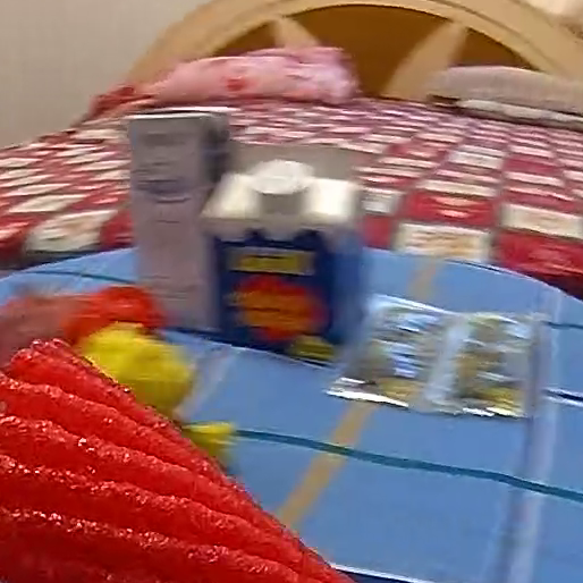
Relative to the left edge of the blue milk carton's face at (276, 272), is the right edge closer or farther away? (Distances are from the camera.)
closer
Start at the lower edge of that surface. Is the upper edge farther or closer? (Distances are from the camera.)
closer
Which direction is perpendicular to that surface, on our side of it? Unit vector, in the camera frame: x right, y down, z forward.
[-0.28, 0.28, -0.92]
